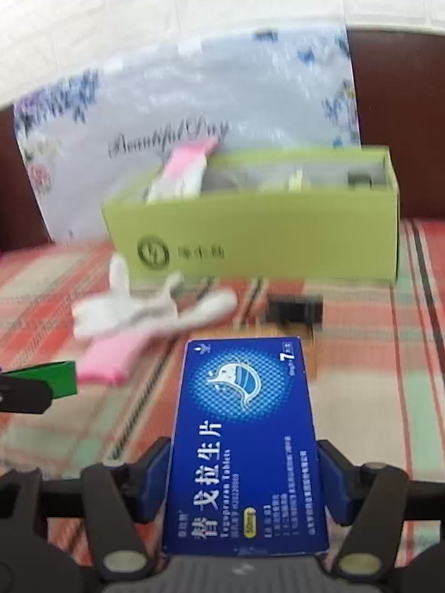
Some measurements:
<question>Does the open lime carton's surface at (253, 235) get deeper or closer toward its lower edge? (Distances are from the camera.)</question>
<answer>Deeper.</answer>
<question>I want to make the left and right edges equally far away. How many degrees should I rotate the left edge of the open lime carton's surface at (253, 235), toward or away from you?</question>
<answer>Turn it toward me by 16°.</answer>
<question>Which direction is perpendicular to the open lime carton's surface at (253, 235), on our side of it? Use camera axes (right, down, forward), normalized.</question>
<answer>[-0.30, 0.57, -0.77]</answer>
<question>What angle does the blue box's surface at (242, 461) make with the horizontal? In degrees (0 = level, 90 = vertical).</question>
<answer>5°.</answer>
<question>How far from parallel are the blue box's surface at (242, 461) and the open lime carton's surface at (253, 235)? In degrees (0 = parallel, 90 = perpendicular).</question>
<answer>89°.</answer>
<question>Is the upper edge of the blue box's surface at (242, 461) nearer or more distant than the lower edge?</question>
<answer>More distant.</answer>
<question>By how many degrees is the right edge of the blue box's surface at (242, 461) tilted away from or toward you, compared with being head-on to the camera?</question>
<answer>Toward by 4°.</answer>
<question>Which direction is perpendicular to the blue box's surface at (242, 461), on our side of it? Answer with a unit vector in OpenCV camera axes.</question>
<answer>[-0.09, -0.83, -0.55]</answer>
